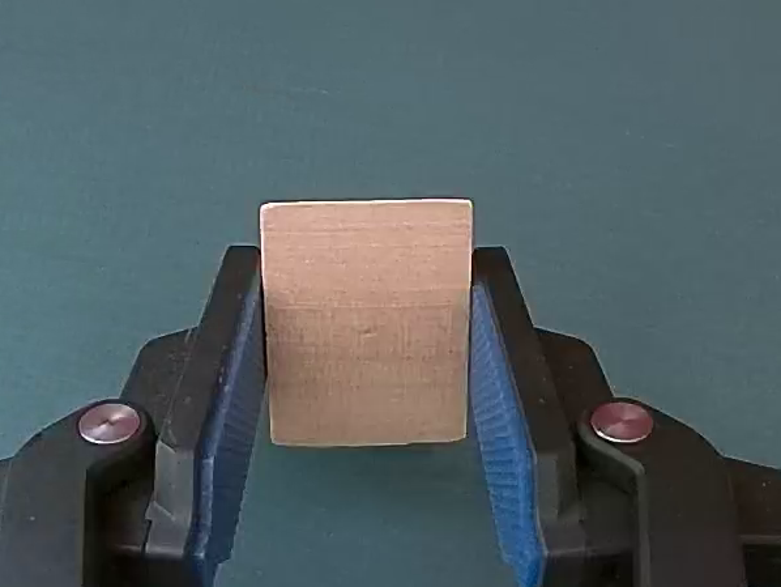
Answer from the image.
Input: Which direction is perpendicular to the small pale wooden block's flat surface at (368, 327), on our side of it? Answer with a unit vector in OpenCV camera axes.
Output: x=0.02, y=0.33, z=-0.94
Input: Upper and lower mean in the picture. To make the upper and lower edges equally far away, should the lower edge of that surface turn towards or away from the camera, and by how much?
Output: turn it towards the camera by 22 degrees
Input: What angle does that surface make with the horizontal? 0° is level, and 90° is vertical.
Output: 48 degrees
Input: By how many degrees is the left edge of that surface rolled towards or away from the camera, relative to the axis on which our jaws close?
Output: away from the camera by 1 degree
